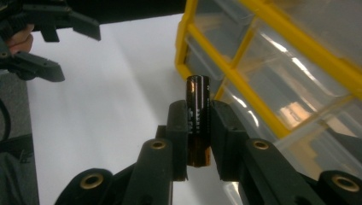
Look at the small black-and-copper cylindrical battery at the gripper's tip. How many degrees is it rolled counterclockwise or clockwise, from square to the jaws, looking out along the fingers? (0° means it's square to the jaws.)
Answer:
0 degrees
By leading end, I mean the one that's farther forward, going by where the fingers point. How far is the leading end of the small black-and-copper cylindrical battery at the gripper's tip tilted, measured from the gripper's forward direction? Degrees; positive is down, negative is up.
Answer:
-69
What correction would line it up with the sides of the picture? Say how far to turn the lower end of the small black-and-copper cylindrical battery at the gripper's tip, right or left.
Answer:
0 degrees
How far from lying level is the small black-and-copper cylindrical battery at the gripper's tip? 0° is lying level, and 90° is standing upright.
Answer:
32 degrees
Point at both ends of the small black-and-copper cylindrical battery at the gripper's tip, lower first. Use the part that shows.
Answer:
199,167 and 198,75
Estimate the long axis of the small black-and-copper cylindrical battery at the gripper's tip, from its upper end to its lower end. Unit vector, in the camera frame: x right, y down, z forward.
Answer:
(0.00, 1.00, -0.06)
